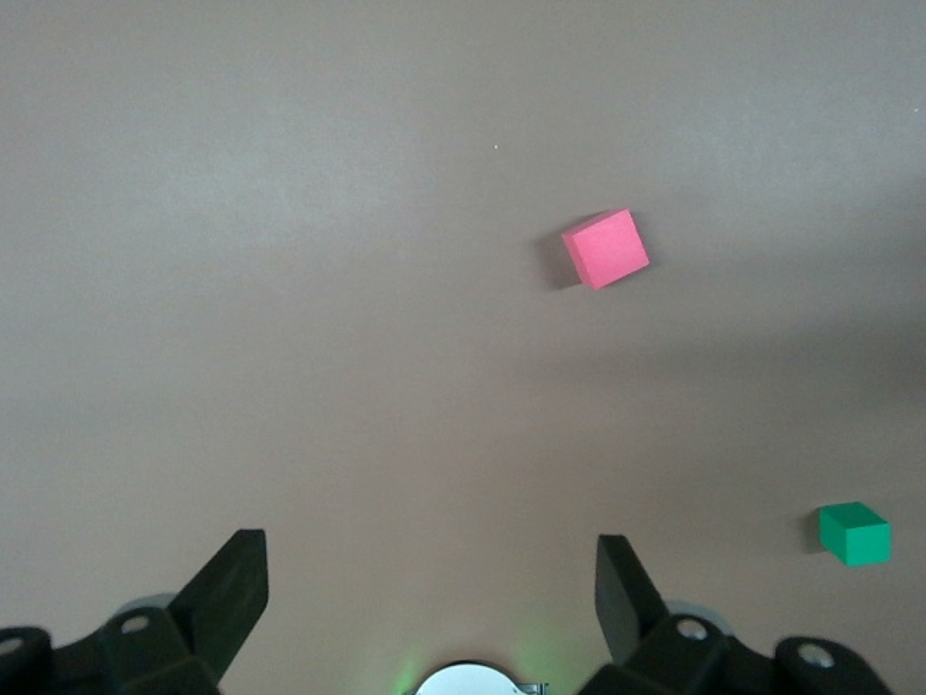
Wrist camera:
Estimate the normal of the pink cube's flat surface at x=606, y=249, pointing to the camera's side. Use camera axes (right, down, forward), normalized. x=-0.03, y=0.23, z=-0.97
